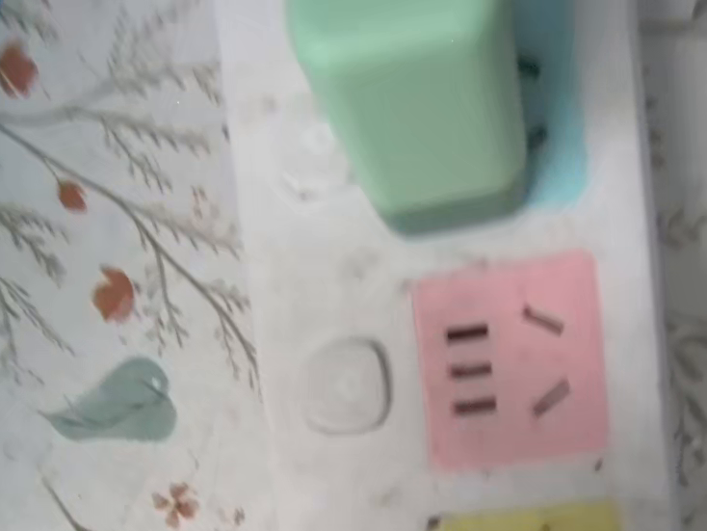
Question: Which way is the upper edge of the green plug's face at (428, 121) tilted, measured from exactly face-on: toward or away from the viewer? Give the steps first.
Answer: Normal (right, down, forward): [0.10, 0.92, -0.37]
Result: Toward

